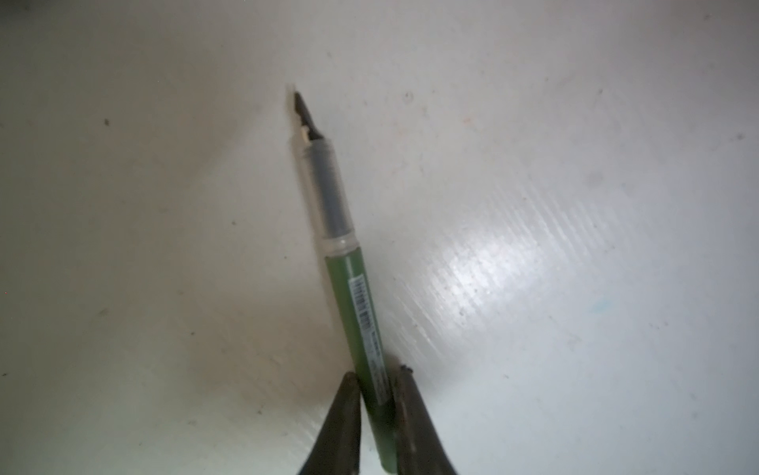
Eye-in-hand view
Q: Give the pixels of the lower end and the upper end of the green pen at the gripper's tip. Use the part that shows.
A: <396, 472> and <302, 91>
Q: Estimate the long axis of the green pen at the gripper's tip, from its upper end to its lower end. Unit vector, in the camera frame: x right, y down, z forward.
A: x=0.23, y=0.96, z=0.13
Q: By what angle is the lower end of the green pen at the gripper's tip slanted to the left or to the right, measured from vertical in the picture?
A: 14° right
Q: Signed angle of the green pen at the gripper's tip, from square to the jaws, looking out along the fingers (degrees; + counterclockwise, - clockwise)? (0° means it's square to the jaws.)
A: 14
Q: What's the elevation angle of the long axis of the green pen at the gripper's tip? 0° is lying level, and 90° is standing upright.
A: 4°
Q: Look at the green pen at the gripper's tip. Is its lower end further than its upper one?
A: Yes
